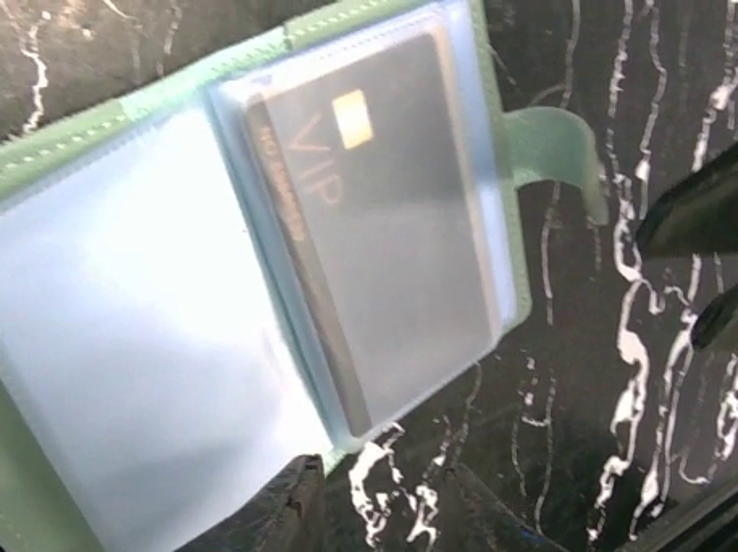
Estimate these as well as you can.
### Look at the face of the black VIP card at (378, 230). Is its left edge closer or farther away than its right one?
closer

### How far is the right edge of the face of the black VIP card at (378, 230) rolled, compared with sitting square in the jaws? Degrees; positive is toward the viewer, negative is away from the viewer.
-39

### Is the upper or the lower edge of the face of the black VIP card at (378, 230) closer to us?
the upper edge

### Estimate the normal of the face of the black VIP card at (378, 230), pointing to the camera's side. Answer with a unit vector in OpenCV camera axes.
[0.61, 0.17, -0.77]

